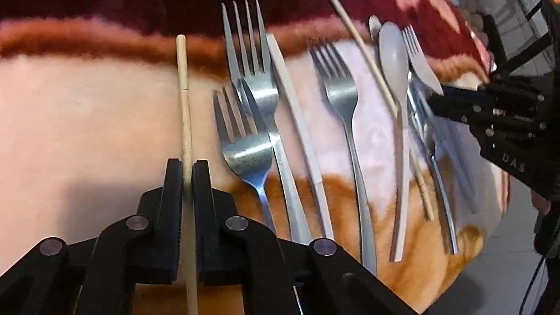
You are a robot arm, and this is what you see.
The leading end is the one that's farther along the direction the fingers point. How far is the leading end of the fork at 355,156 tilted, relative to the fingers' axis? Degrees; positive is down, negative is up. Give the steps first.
Ends: upper 324,39; lower 367,276
Axis, lower to upper (right, down, forward): [-0.20, -0.98, 0.00]
Fingers: [-0.30, -0.47, 0.83]
Result: -58

